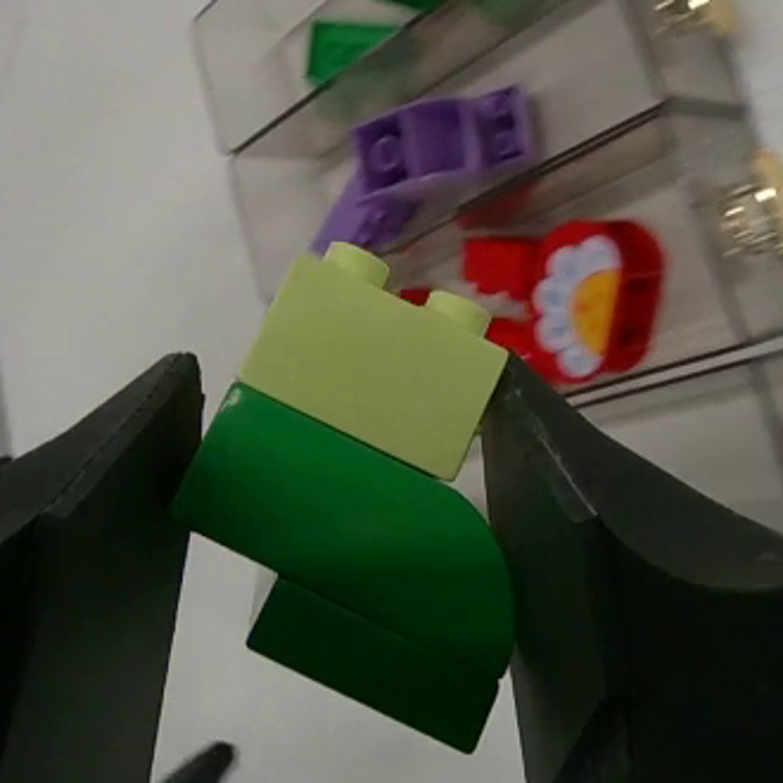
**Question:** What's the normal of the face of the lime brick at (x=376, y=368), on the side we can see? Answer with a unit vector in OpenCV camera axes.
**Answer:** [0.13, -0.27, -0.96]

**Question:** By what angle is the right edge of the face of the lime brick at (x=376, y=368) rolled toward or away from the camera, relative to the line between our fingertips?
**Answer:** 7° away from the camera

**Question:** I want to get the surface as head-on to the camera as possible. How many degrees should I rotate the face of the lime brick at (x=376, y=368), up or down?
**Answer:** turn it 17° down

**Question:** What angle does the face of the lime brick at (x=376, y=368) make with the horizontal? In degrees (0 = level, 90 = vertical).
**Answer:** 56°

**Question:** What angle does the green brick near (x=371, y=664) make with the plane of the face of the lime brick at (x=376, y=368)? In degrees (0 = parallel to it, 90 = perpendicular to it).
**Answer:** 5°

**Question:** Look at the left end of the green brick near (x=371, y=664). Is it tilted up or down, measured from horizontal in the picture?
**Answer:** up

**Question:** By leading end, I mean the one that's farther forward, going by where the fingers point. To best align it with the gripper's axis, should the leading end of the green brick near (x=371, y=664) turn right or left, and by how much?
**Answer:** turn it 66° right

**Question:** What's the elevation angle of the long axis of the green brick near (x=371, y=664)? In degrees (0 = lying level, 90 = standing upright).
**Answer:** 30°

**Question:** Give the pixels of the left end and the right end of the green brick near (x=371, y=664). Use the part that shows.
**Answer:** (x=262, y=609) and (x=485, y=721)

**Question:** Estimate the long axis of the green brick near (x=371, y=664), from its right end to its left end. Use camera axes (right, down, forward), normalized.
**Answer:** [-0.91, -0.41, 0.09]

